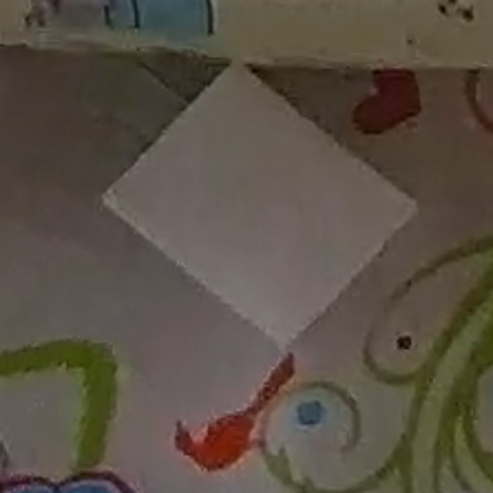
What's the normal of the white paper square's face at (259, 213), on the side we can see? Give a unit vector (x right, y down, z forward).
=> x=-0.14, y=0.07, z=-0.99
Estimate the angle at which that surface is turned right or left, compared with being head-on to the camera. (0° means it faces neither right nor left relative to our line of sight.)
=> 8° left
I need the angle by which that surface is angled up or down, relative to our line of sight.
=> 2° down
